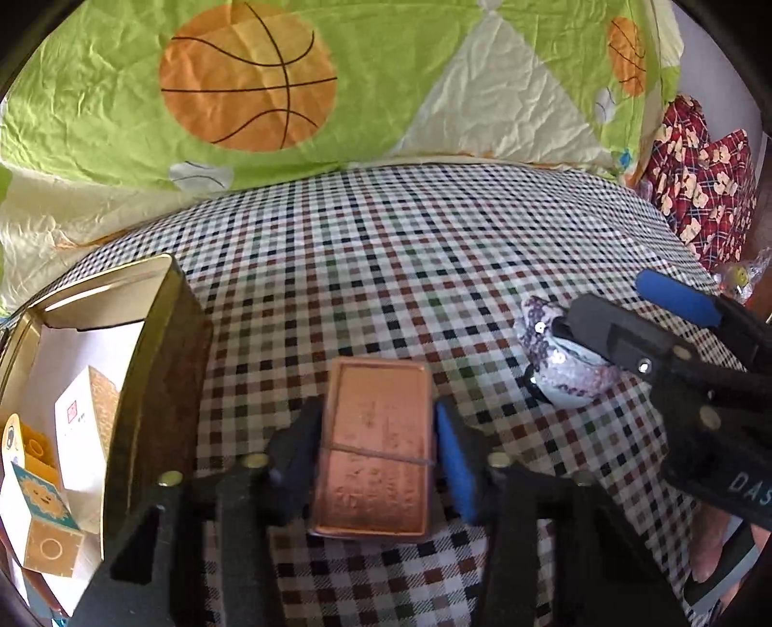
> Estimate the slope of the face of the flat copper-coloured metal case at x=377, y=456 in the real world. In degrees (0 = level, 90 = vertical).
6°.
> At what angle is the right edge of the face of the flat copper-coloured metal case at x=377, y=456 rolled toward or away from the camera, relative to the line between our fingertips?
0°.
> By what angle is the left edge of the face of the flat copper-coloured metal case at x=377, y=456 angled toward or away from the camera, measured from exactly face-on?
1° toward.
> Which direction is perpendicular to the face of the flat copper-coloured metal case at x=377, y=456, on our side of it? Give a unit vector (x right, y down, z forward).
[0.04, -0.57, -0.82]
